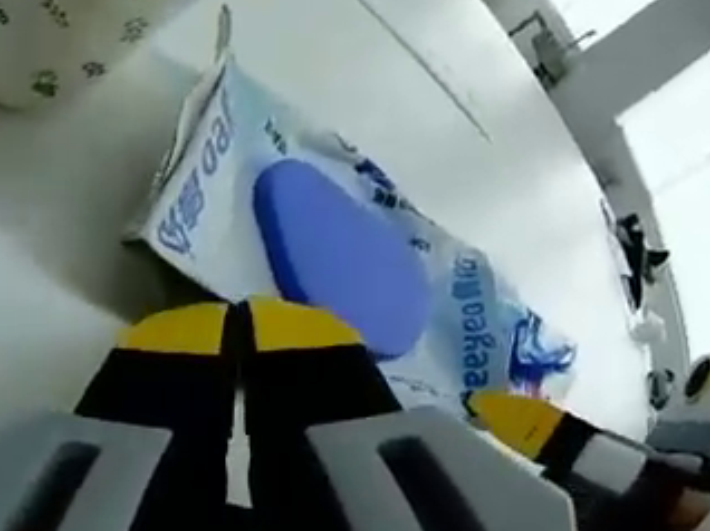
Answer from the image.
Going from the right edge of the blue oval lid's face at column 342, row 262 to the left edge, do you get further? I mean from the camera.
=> no
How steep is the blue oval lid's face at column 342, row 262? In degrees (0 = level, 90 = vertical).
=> 3°
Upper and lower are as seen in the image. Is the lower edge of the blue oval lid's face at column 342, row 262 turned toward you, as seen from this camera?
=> yes
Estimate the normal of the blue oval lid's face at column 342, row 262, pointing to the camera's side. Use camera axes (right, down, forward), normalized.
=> (0.75, -0.30, -0.59)
